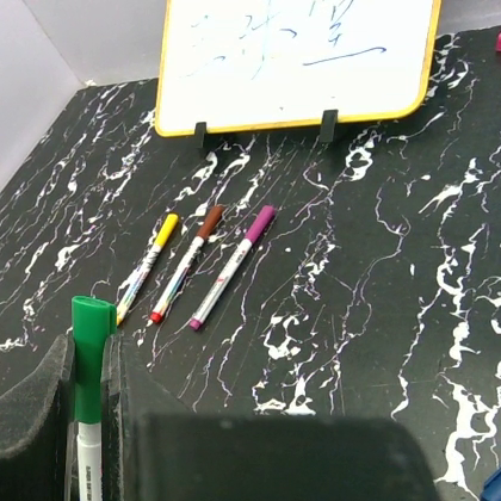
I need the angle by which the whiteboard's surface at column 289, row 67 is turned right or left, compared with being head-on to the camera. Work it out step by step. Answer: Normal (right, down, forward): (-0.44, -0.10, -0.89)
Result: 25 degrees left
